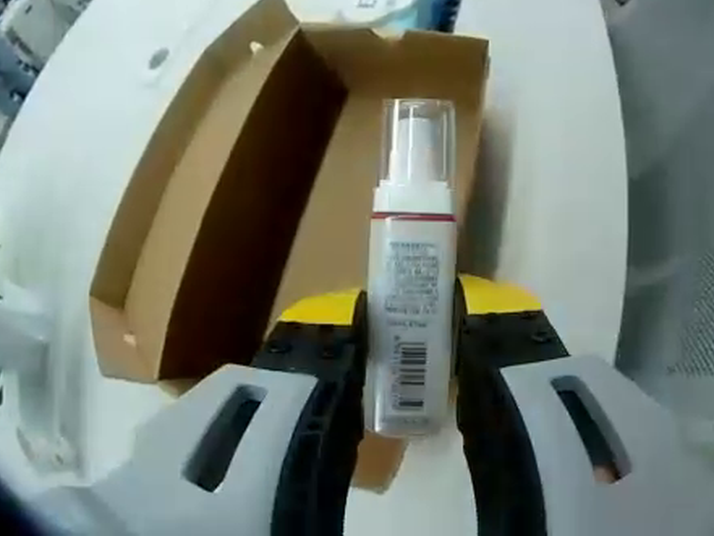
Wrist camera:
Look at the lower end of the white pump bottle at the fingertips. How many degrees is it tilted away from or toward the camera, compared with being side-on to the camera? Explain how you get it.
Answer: Ends: lower (406,439); upper (415,98)
Axis, upper to lower (right, down, forward): (-0.05, 1.00, 0.04)
Result: away by 3 degrees
